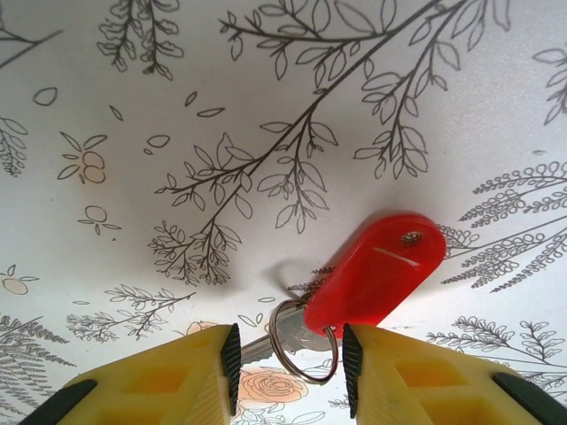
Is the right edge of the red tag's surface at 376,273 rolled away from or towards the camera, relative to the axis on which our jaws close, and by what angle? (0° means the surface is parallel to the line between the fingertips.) 6 degrees towards the camera
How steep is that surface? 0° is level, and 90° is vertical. 4 degrees
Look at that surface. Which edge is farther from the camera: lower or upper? The lower edge
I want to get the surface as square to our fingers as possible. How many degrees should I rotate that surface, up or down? Turn it 8 degrees up
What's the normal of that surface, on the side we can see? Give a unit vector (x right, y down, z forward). [-0.12, 0.56, -0.82]
